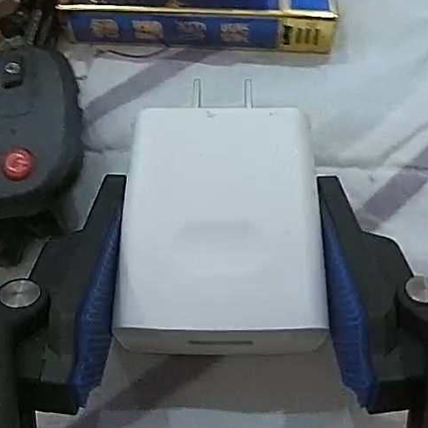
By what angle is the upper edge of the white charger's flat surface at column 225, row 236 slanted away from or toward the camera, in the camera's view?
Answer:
22 degrees away.
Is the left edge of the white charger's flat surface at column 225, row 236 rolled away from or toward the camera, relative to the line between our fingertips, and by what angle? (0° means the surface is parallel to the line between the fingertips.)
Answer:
1 degree away.
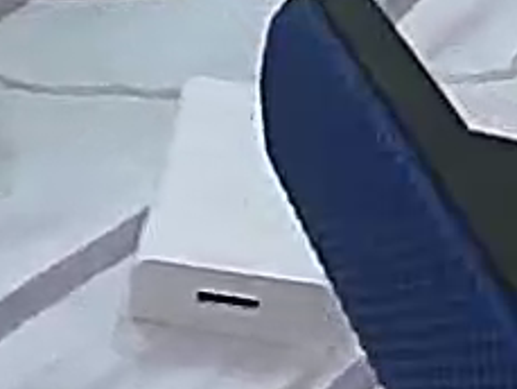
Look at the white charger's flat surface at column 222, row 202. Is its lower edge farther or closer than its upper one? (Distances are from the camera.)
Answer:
Closer.
